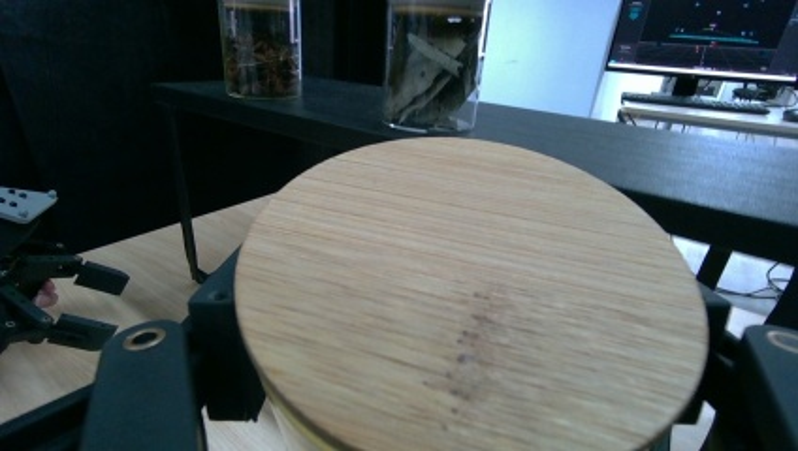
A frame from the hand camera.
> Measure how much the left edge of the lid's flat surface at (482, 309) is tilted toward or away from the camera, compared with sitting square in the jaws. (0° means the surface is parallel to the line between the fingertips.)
0°
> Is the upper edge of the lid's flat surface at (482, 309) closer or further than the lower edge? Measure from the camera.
Further
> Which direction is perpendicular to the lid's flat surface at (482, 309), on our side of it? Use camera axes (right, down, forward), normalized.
(0.01, -0.78, -0.63)
